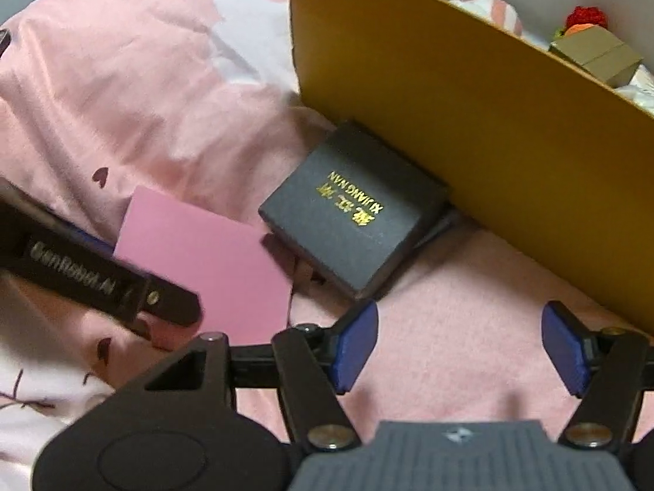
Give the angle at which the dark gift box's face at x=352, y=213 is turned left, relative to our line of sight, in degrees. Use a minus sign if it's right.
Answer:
5
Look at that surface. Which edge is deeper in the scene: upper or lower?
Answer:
upper
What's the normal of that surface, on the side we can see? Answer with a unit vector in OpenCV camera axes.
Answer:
[-0.14, -0.31, -0.94]
